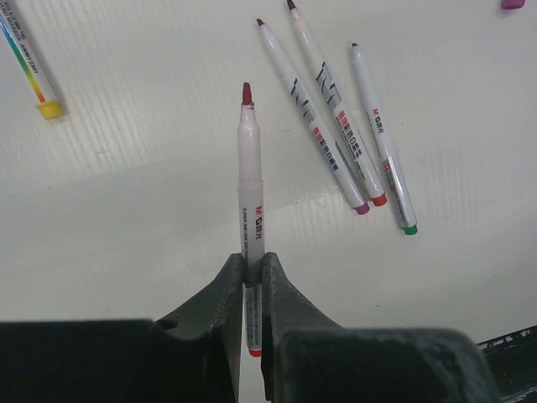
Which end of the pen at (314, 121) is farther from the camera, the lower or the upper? lower
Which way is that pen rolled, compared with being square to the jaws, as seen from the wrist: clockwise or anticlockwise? anticlockwise
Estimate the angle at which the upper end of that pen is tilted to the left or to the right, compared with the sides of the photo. left by 29°
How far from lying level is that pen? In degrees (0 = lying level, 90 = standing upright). 3°
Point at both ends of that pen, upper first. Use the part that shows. (258, 19) and (364, 214)
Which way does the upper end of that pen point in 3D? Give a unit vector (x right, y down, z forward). (-0.52, -0.81, -0.28)
